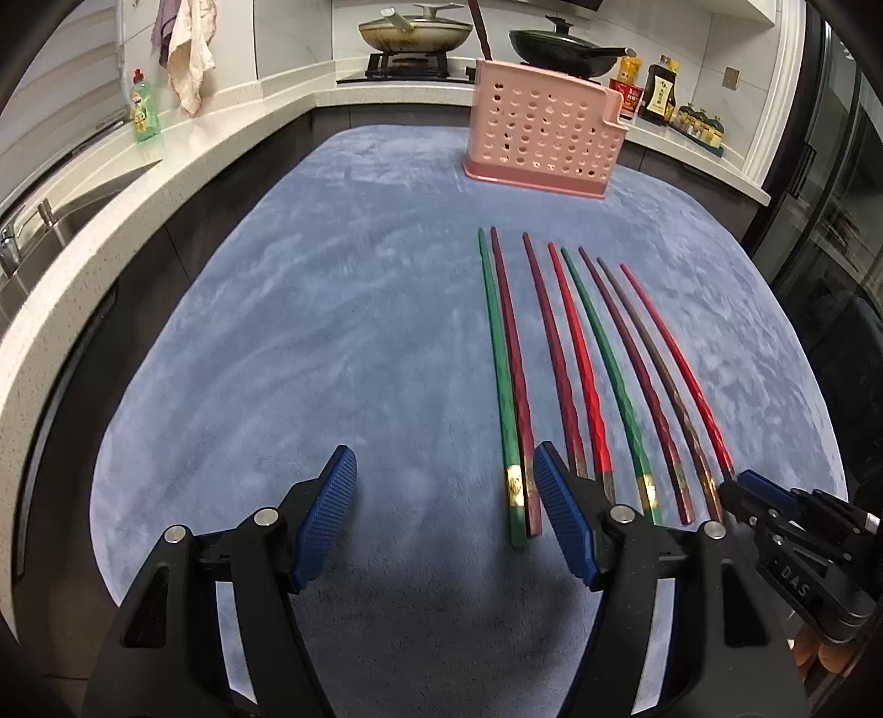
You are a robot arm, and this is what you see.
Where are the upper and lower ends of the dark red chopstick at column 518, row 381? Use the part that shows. column 491, row 226 and column 534, row 537
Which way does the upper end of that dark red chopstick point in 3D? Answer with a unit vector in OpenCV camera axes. (0.01, -0.80, 0.59)
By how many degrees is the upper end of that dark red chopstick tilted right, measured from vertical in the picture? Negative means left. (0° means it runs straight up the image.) -8
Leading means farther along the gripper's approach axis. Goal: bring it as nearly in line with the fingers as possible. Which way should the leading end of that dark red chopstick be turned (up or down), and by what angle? Turn it 38° down
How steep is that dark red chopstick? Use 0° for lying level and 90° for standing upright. 0°
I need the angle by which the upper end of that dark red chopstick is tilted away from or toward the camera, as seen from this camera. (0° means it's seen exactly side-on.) 40° away
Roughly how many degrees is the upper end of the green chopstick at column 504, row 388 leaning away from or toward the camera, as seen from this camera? 40° away
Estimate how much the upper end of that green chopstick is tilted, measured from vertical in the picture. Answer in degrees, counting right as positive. -7
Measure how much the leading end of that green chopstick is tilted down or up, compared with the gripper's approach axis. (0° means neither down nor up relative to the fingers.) 38° up
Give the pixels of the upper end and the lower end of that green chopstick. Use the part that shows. column 480, row 228 and column 519, row 548
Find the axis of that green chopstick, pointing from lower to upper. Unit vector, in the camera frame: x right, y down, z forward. (0.00, -0.81, 0.59)
